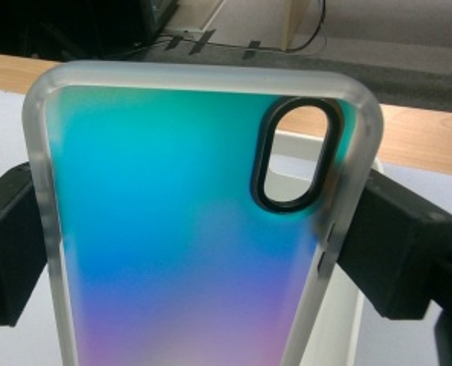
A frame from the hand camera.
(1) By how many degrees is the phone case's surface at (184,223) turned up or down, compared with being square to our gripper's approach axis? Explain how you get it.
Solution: Normal (right, down, forward): [0.14, 0.42, -0.90]
Fingers: [-0.19, -0.31, 0.93]
Result: Down by 7°
